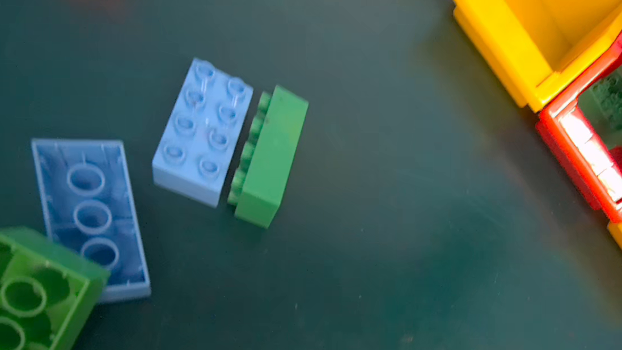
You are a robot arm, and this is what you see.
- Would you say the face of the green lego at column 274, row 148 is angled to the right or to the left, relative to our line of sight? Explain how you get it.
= Normal (right, down, forward): x=0.28, y=-0.46, z=-0.84
Result: Right.
